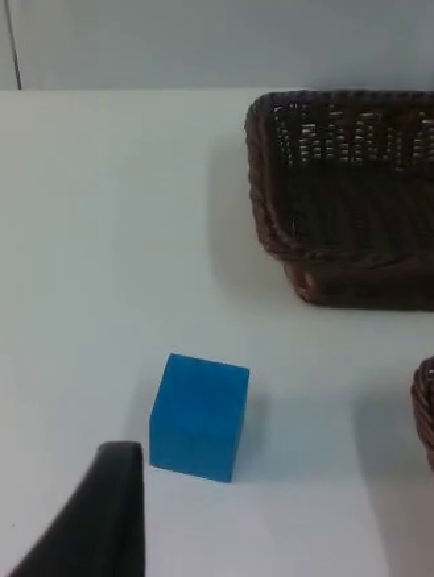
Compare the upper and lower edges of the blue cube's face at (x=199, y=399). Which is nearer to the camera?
The lower edge
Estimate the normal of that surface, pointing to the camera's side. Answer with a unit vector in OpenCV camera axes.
x=0.05, y=-0.67, z=-0.74
